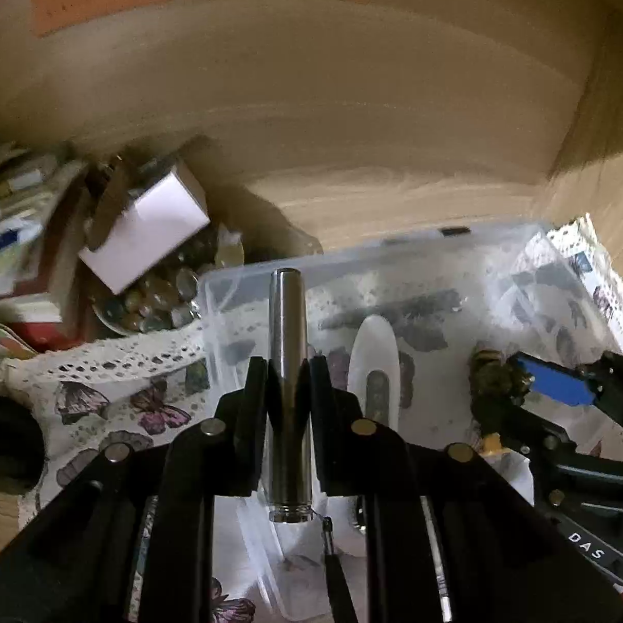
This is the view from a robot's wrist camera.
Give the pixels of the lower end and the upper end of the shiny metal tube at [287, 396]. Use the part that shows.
[288, 522] and [286, 268]
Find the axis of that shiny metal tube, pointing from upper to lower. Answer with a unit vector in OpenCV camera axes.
[0.04, 0.92, -0.39]
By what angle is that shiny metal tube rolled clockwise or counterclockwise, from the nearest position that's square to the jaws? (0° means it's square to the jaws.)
Counterclockwise by 1 degree.
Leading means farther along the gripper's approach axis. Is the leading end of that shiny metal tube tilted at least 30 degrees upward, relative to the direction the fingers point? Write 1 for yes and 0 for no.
1
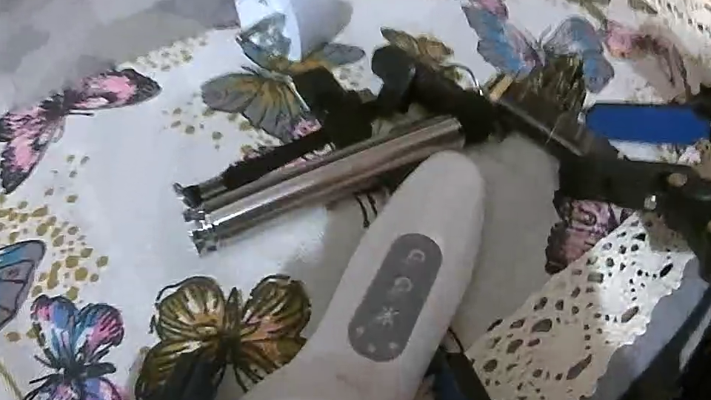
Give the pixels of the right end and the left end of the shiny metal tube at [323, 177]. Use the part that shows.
[460, 126] and [188, 233]
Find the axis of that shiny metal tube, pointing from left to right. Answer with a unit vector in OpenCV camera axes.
[0.86, -0.36, 0.35]
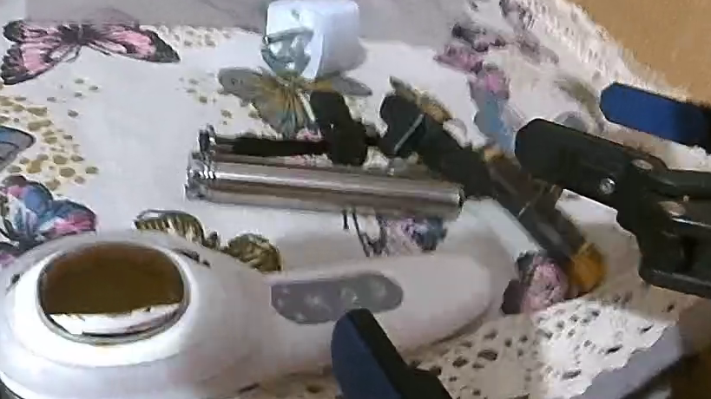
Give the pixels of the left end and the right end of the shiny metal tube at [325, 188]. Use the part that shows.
[186, 175] and [463, 201]
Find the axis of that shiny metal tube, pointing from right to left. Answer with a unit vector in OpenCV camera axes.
[-0.89, -0.08, -0.44]
